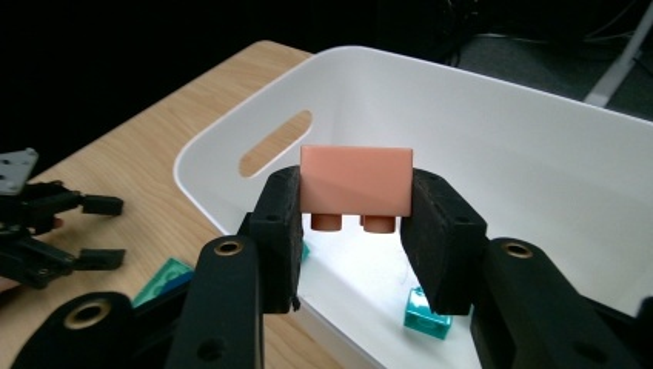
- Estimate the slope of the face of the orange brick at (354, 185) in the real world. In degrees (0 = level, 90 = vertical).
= 41°.
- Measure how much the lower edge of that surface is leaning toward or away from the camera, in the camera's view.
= Toward by 1°.
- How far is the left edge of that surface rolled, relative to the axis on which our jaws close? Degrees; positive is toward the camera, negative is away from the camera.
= -2
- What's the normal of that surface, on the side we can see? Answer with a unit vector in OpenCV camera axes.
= (-0.03, -0.02, -1.00)
